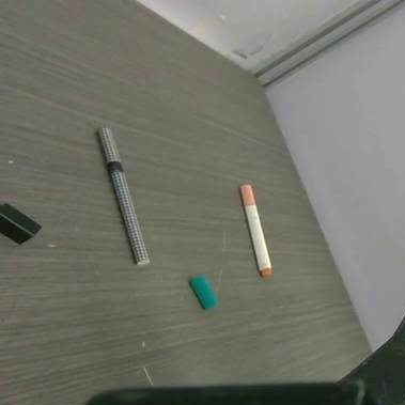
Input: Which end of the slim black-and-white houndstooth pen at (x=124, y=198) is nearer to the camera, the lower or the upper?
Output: Lower.
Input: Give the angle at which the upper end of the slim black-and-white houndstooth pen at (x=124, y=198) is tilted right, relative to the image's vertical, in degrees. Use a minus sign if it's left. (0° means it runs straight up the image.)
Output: -17
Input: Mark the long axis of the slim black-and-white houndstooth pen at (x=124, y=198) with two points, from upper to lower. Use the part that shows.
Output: (x=102, y=127) and (x=143, y=264)
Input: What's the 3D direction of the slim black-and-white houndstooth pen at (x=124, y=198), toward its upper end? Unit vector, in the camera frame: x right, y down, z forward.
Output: [-0.24, -0.88, 0.42]
